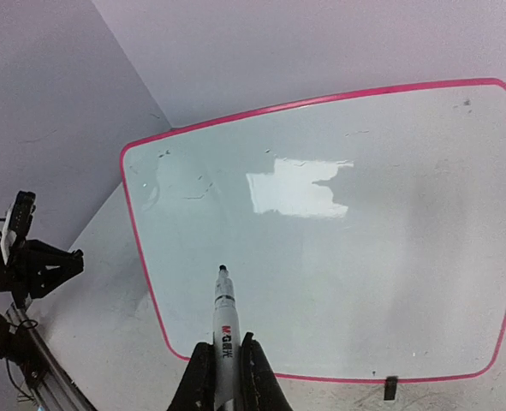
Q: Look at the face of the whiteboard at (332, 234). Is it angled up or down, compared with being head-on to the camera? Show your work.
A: Normal (right, down, forward): x=-0.34, y=0.25, z=-0.91
Result: Down
